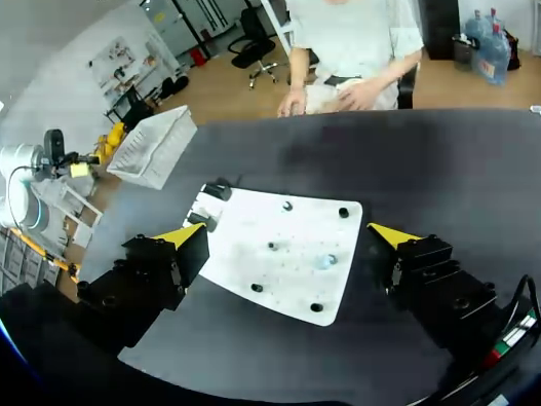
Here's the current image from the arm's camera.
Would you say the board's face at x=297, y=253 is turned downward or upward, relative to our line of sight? Upward.
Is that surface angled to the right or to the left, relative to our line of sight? To the left.
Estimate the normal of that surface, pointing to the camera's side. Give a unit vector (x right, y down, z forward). x=-0.45, y=-0.46, z=-0.77
